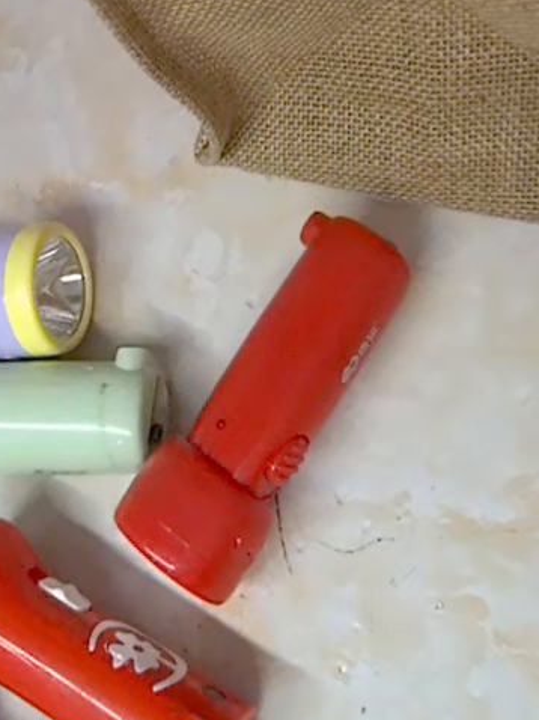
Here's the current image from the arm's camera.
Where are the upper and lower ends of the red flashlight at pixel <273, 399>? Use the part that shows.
<382, 238> and <158, 568>

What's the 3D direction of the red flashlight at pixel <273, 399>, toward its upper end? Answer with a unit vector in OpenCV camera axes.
[0.59, -0.80, 0.10]

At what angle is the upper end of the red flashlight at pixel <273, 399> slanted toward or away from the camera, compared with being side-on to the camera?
5 deg away.

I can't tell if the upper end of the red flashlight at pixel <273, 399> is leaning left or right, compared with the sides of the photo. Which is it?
Right.

